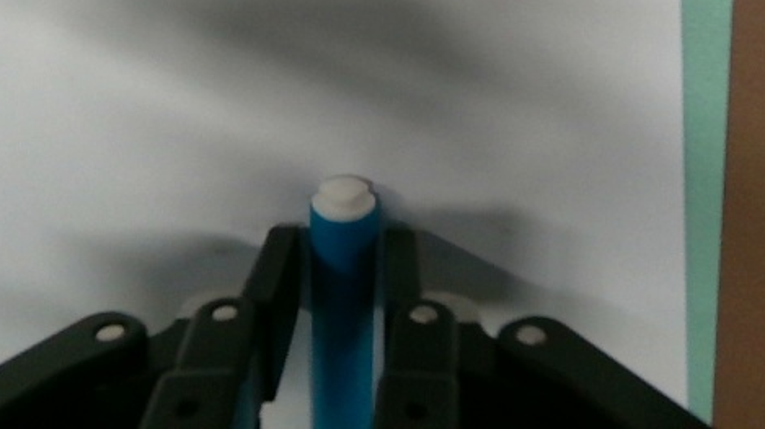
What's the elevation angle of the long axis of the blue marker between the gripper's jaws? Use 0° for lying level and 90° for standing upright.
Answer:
2°
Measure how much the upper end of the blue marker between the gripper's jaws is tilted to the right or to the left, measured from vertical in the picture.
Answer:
0°
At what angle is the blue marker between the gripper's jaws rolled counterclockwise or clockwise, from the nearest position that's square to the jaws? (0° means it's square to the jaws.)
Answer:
Clockwise by 1°
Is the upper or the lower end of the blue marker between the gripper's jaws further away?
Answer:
The lower end
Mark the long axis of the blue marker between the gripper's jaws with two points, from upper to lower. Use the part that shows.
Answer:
[343, 176] and [344, 428]
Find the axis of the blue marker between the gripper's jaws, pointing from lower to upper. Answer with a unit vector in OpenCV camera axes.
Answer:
(0.01, -0.91, -0.42)
